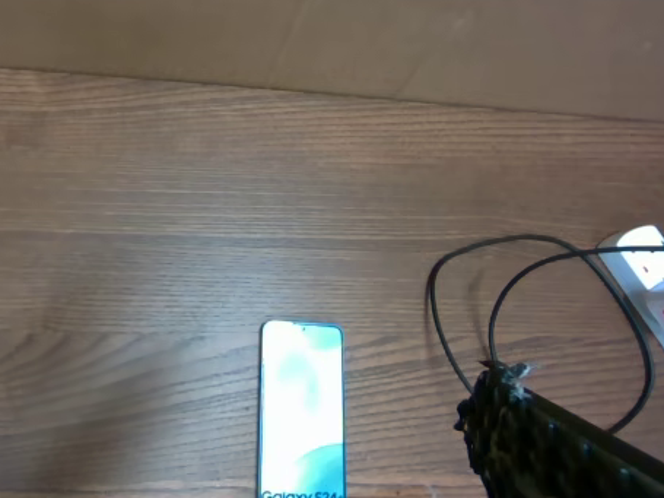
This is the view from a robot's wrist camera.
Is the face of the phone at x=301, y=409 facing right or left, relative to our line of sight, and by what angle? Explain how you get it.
Normal (right, down, forward): [0.37, -0.23, -0.90]
Result: Right by 18 degrees

